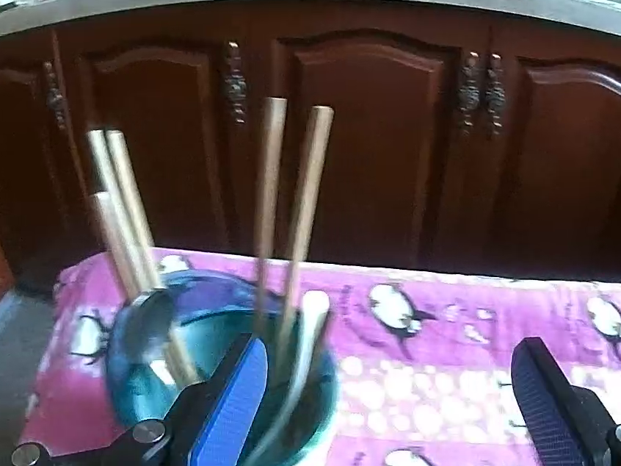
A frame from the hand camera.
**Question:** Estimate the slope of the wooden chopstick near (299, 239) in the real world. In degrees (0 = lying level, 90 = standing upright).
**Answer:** 60 degrees

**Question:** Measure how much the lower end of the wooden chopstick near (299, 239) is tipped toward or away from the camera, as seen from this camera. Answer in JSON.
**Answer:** {"direction": "away", "degrees": 11}

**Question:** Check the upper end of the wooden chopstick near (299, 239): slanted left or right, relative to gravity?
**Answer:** right

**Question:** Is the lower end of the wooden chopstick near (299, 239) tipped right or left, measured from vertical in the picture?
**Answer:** left

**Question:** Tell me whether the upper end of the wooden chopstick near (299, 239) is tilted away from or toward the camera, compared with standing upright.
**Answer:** away

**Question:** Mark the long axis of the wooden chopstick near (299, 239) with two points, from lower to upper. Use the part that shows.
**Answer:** (279, 374) and (325, 106)

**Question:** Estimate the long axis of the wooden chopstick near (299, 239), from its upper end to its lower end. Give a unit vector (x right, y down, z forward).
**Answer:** (-0.17, 0.97, 0.16)

